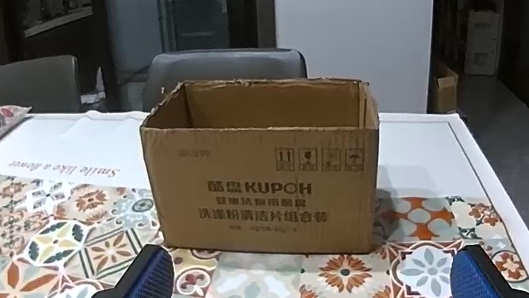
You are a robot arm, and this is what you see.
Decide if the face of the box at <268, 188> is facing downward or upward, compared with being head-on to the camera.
downward
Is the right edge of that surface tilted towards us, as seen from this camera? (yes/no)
yes
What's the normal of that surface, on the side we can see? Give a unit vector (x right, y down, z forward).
x=-0.15, y=0.48, z=-0.87
